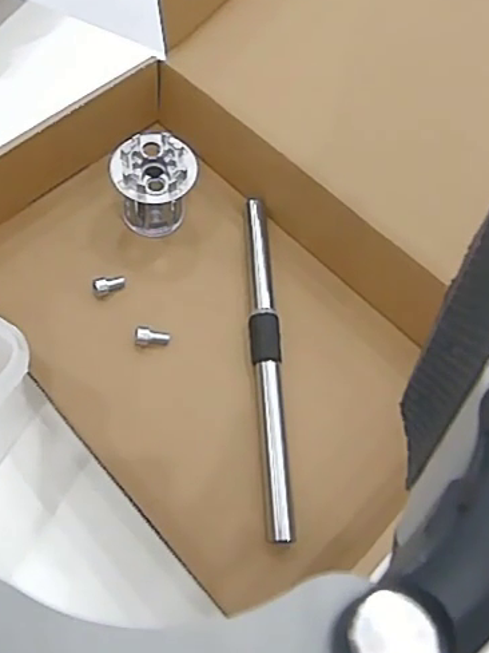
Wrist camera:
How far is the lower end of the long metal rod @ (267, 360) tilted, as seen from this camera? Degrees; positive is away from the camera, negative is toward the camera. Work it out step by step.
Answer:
Ends: lower (282, 544); upper (254, 199)
Axis, upper to lower (right, down, forward): [0.06, 0.95, -0.32]
Result: -17
